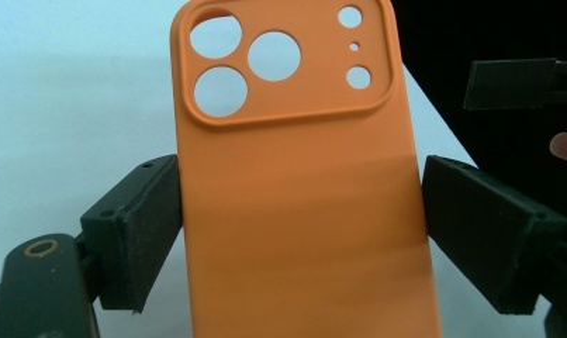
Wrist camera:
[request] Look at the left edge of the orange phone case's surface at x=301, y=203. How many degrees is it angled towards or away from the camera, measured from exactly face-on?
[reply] Towards the camera by 6 degrees
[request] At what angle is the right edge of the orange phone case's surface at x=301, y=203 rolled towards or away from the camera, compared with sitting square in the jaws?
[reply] 0 degrees
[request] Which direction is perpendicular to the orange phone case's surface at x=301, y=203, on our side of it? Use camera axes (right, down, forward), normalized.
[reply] (0.04, -0.07, -1.00)
